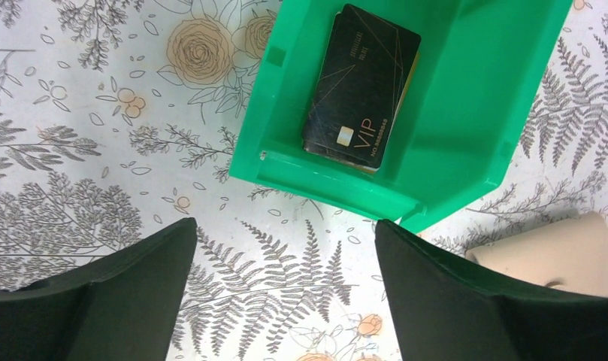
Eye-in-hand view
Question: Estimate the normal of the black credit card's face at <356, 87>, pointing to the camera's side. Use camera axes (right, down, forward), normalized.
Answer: (0.17, 0.14, -0.98)

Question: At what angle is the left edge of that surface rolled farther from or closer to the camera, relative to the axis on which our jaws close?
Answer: 8 degrees closer

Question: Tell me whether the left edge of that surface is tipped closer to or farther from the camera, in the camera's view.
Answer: Closer

